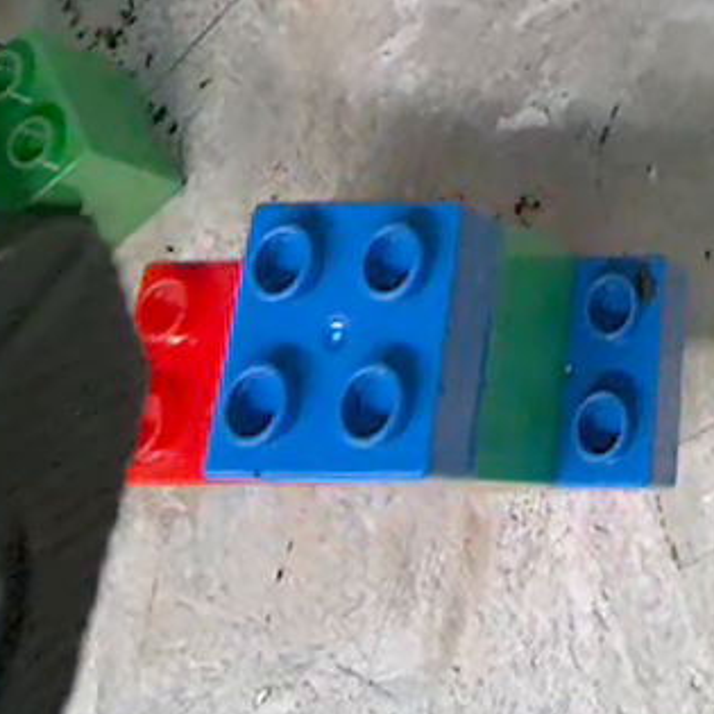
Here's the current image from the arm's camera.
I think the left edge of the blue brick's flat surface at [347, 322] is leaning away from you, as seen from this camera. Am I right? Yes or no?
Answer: yes
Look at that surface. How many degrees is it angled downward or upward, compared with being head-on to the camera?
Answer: upward by 3°
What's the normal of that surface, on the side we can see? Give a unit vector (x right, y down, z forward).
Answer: [-0.22, -0.03, -0.98]
